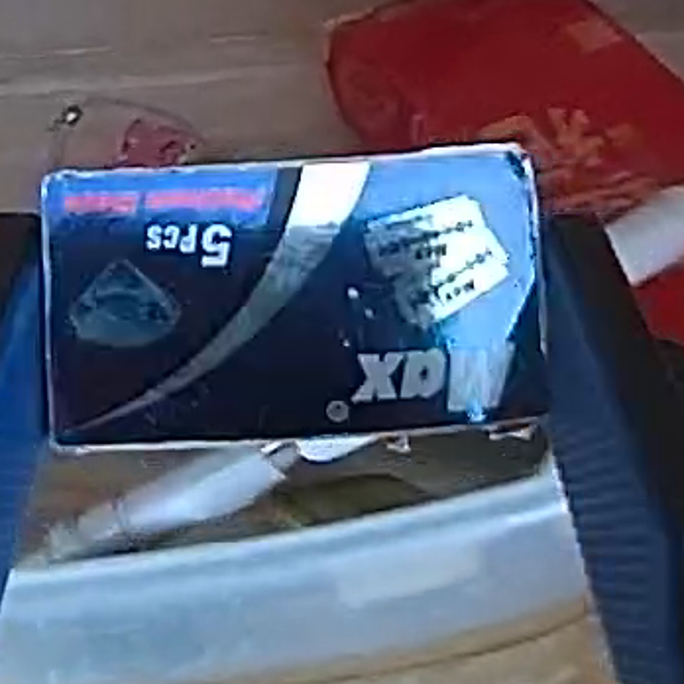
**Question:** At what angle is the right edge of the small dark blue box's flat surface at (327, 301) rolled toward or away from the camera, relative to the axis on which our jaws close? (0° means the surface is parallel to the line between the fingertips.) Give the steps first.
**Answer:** Normal (right, down, forward): x=0.05, y=0.05, z=-1.00
Line between the fingertips: x=1.00, y=0.00, z=0.05
Result: 0°

